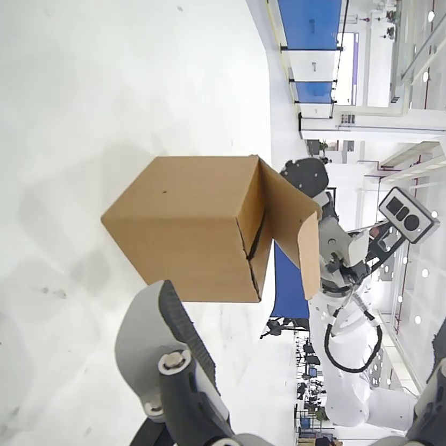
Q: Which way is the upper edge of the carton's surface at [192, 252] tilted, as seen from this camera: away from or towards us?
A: towards us
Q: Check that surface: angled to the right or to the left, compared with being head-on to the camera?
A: to the left
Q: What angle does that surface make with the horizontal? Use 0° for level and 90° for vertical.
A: 88°
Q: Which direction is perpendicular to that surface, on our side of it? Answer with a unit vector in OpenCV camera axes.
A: [-0.24, 0.59, -0.77]
